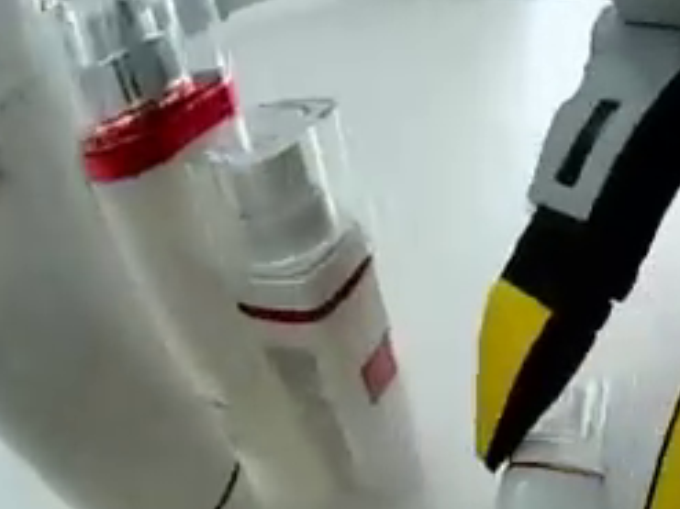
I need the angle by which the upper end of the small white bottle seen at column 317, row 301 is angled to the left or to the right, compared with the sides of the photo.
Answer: to the left by 18 deg
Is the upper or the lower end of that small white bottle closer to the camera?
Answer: the upper end
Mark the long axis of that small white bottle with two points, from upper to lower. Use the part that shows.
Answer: column 261, row 104 and column 388, row 495
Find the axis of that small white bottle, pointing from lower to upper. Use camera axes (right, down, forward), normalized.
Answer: (-0.25, -0.86, -0.45)
